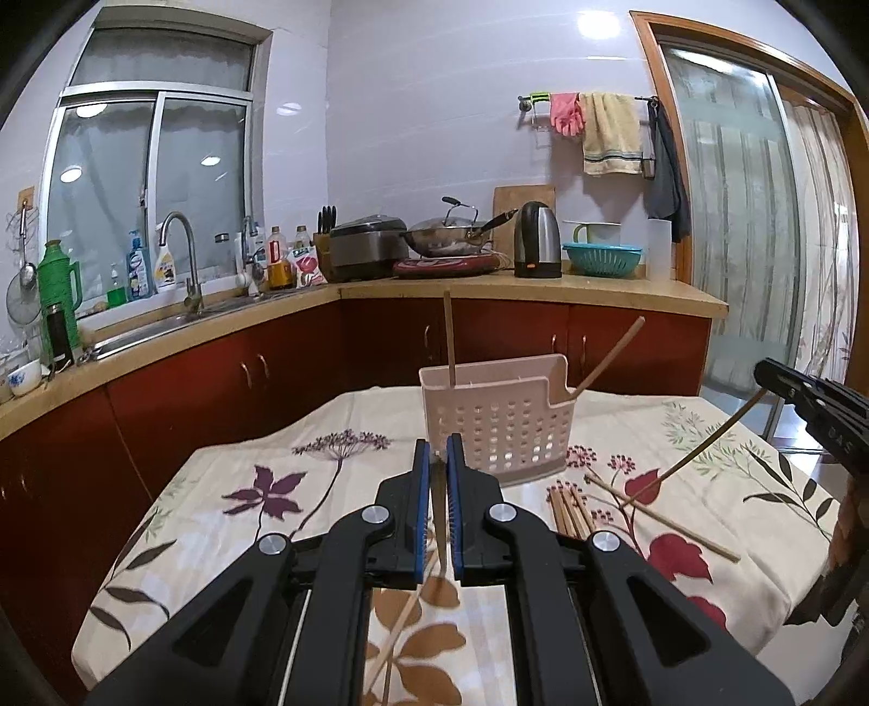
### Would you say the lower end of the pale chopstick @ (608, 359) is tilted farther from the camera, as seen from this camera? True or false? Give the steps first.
Ends: lower (570, 399); upper (644, 317)
Axis, upper to lower (right, down, forward): (-0.45, 0.71, 0.54)
Result: true

